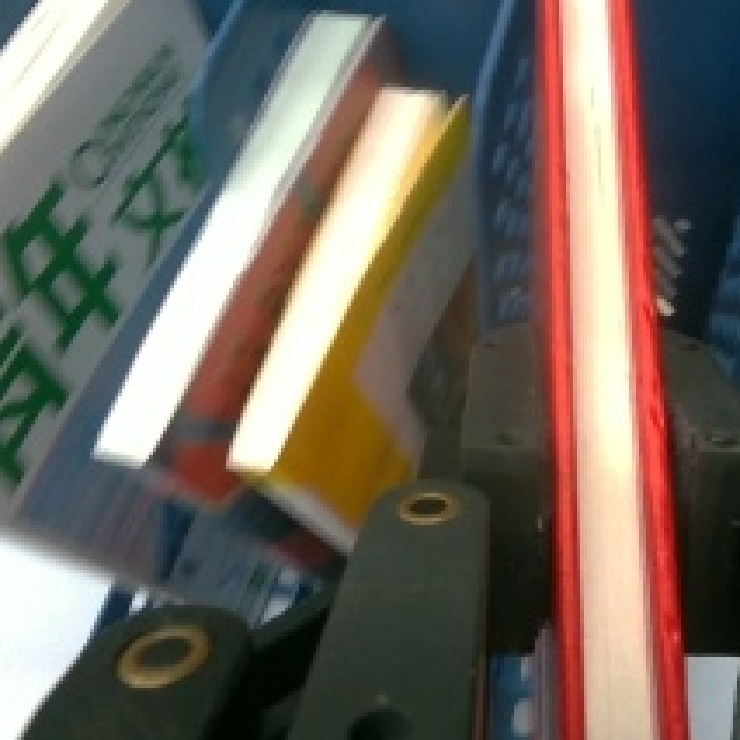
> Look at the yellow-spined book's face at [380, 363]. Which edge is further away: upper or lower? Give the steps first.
Normal (right, down, forward): [0.87, 0.23, -0.43]
Result: Lower.
